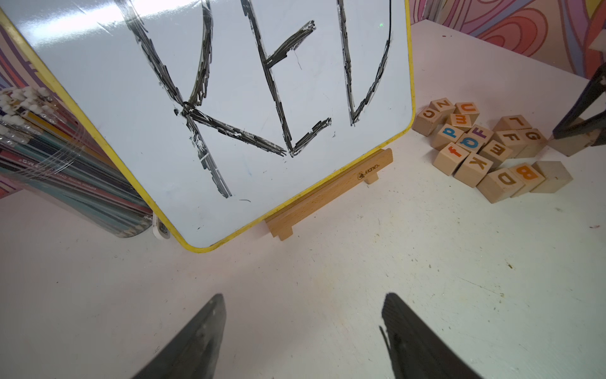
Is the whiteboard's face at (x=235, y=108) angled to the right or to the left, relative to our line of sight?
To the right
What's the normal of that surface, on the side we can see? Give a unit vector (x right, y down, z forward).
(0.42, 0.35, -0.84)
